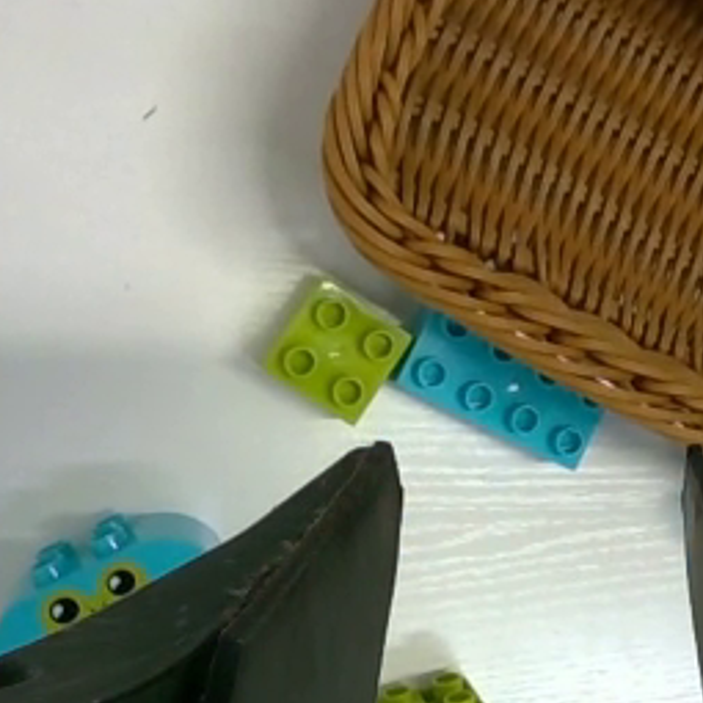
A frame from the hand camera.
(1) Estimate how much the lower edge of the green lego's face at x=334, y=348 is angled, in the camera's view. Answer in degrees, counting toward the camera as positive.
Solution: -2
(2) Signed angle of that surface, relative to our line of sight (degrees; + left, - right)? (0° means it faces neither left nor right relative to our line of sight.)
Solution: -3
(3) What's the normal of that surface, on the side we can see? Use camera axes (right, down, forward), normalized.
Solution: [0.06, 0.04, -1.00]
